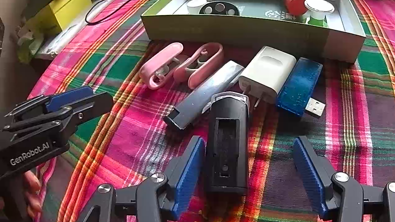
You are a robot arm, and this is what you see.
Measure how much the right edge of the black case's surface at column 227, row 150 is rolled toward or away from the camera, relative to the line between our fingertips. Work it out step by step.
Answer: Normal (right, down, forward): x=-0.20, y=-0.47, z=-0.86
Line between the fingertips: x=0.97, y=0.02, z=-0.25
Result: 1° away
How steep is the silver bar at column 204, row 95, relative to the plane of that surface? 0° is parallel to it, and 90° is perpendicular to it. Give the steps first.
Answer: Ends: right column 240, row 63; left column 169, row 128
Axis, left to right (right, down, forward): x=0.71, y=-0.66, z=0.24
Other normal: x=-0.20, y=-0.47, z=-0.86
Result: 2°
